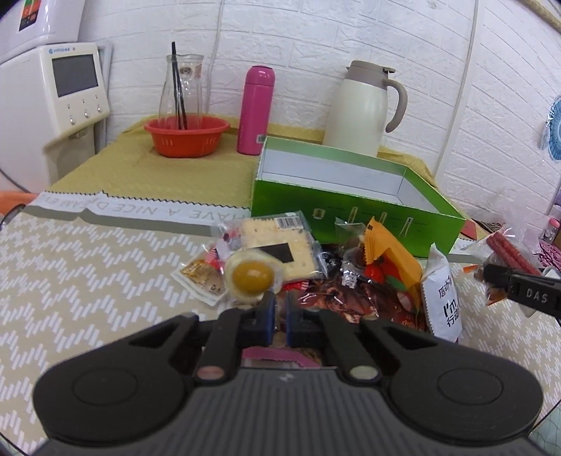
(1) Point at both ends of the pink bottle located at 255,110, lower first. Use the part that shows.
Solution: 248,154 and 264,66
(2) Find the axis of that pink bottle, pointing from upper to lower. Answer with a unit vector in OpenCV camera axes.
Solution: [-0.18, 0.86, 0.49]
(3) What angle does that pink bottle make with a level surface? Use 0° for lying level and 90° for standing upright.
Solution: 87°.
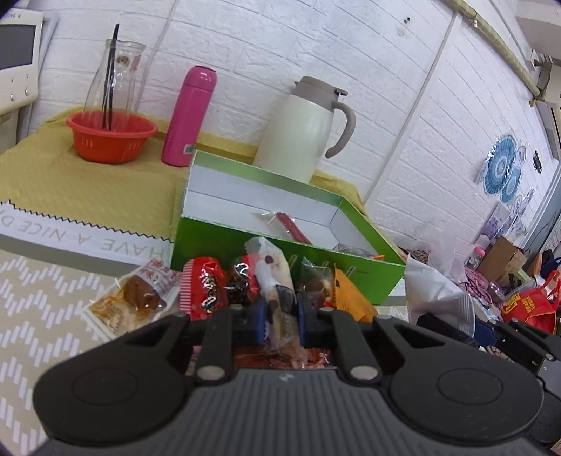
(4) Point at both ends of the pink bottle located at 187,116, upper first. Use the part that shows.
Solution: 205,67 and 174,166
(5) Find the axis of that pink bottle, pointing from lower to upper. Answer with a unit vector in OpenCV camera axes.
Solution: [0.35, -0.86, -0.38]
